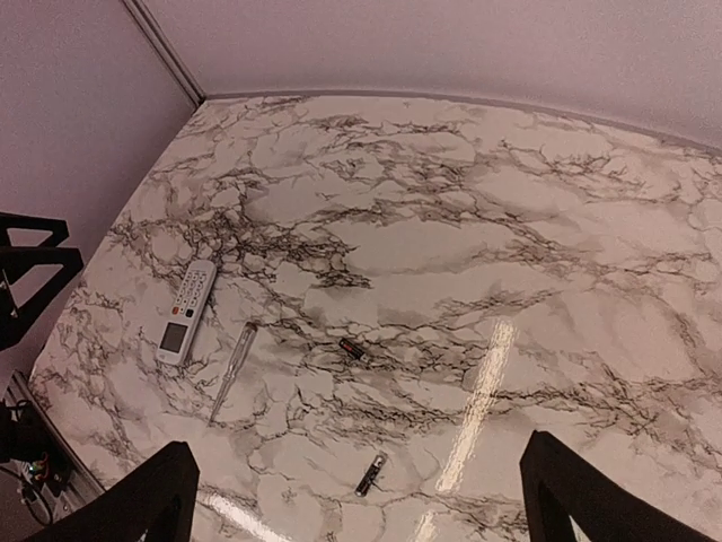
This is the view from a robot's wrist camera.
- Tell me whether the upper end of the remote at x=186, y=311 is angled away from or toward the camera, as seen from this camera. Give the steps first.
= Ends: upper x=206, y=259; lower x=167, y=364
Axis, lower to upper (right, down, forward): [0.21, -0.88, 0.43]
Result: Away
